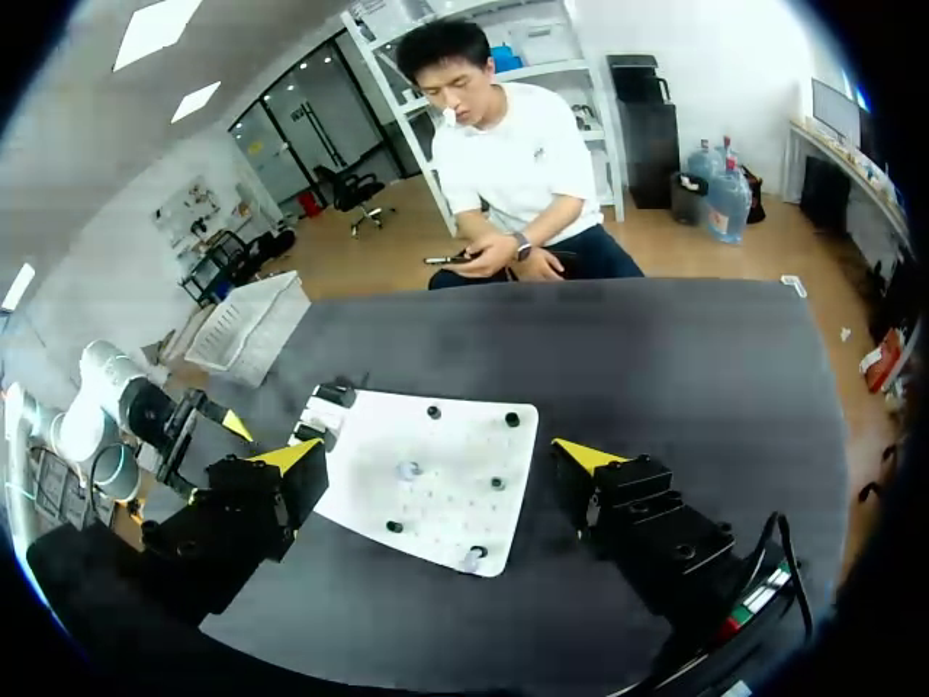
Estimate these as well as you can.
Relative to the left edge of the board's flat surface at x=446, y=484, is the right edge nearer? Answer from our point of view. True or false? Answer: true
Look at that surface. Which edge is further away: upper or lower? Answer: the upper edge
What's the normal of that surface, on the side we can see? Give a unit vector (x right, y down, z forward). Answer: (-0.32, -0.61, -0.72)
